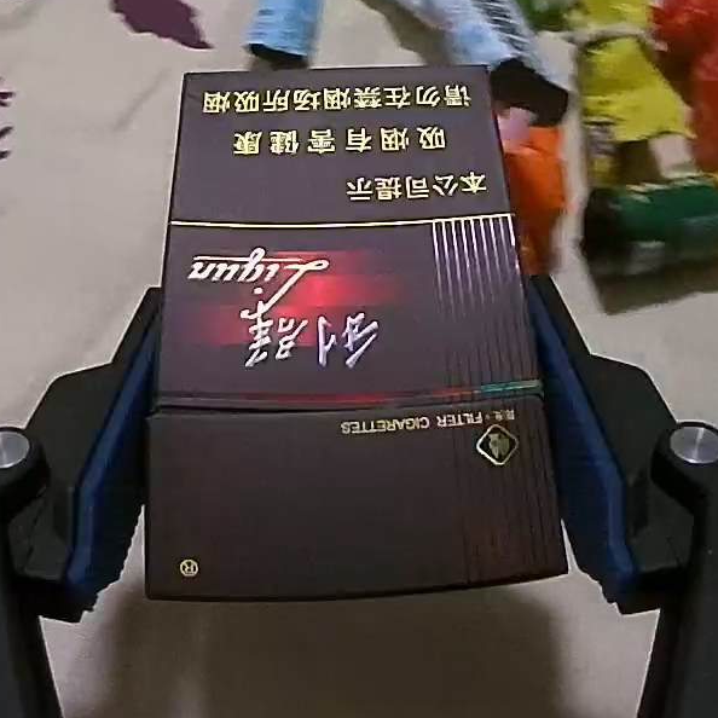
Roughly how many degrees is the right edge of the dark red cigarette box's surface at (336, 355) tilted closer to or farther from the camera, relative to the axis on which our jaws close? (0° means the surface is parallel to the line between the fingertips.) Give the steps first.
Normal (right, down, forward): [0.04, -0.32, -0.95]
Line between the fingertips: [1.00, 0.00, 0.03]
Result: farther by 1°
